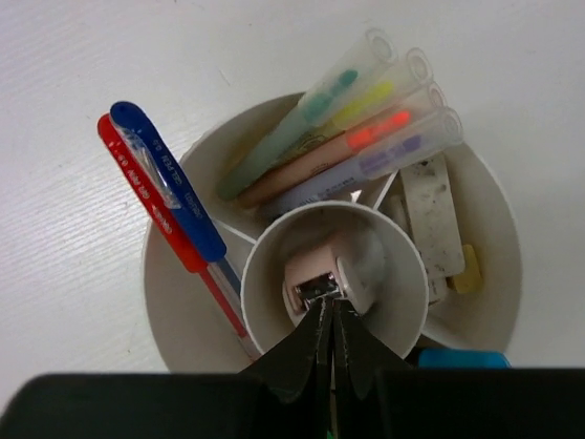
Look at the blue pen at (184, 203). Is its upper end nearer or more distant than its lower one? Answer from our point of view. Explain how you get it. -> Ends: upper (119, 100); lower (241, 293)
Axis, lower to upper (right, down, forward): [-0.35, -0.77, -0.53]
Result: nearer
